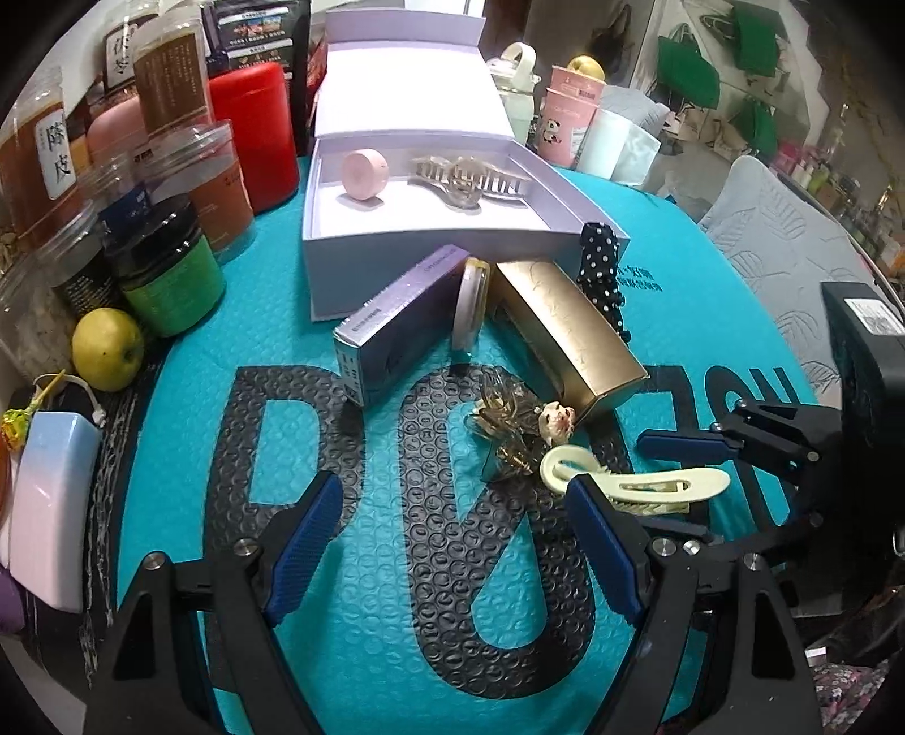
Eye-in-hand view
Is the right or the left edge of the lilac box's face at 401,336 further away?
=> The right edge
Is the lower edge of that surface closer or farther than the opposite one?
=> Farther
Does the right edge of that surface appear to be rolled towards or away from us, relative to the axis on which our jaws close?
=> Away from us
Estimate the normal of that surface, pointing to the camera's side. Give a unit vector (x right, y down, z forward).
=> [0.83, 0.49, -0.27]
